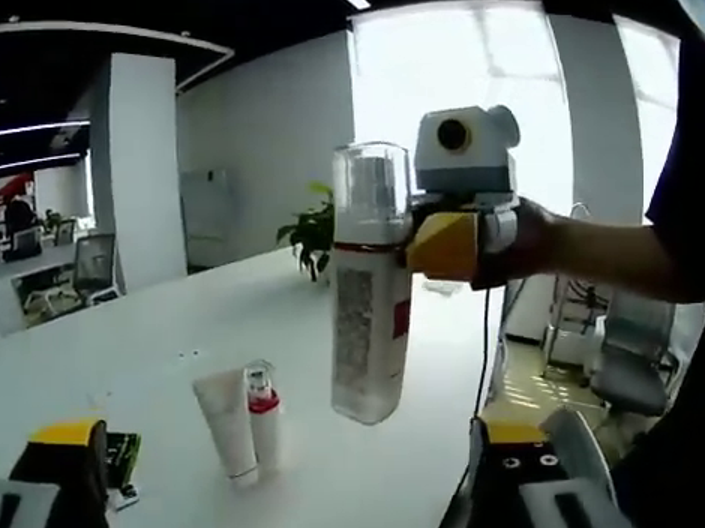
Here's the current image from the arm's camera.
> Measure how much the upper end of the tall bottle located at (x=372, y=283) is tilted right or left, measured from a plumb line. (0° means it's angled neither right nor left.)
1° right
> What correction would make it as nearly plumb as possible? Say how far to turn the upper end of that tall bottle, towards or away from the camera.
Turn it 5° towards the camera
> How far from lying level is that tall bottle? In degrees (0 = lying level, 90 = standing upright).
85°
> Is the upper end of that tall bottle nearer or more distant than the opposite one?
Nearer
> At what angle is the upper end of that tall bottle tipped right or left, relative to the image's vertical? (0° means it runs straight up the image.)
3° right
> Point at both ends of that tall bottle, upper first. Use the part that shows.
(x=373, y=143) and (x=359, y=423)
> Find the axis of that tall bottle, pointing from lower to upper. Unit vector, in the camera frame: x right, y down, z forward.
x=0.03, y=-0.99, z=-0.17
